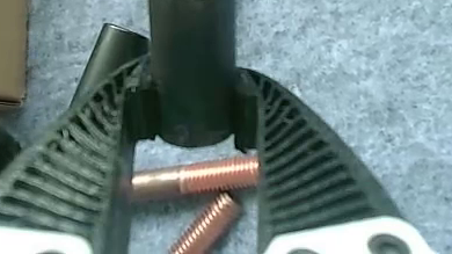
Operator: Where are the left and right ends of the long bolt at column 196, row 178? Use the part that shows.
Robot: column 132, row 188 and column 259, row 169
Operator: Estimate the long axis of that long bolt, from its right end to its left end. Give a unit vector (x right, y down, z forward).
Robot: (-0.96, 0.15, 0.24)
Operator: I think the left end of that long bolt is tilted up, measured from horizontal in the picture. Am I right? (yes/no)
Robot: No
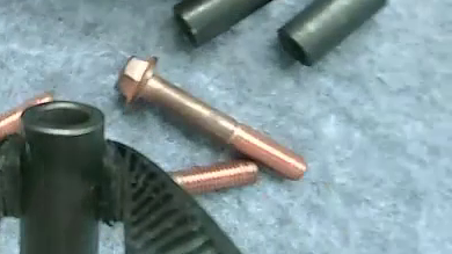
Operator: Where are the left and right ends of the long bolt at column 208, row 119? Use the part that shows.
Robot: column 122, row 71 and column 304, row 173
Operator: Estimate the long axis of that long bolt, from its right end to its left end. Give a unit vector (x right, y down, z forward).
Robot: (-0.84, -0.47, -0.28)
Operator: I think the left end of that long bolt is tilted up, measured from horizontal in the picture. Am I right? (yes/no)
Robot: Yes
